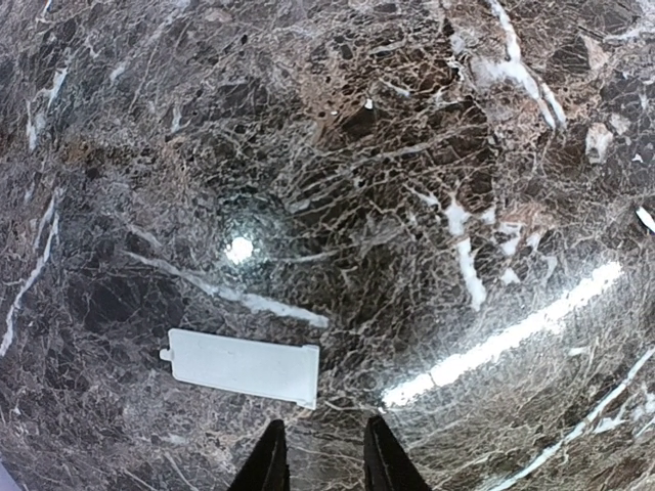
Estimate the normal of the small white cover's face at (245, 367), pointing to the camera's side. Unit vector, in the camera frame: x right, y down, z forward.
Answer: (-0.10, 0.15, -0.98)
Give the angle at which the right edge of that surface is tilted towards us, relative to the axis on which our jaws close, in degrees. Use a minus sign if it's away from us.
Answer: 7
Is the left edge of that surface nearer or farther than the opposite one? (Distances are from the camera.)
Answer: farther
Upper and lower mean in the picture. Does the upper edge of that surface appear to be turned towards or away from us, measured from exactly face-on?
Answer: towards us
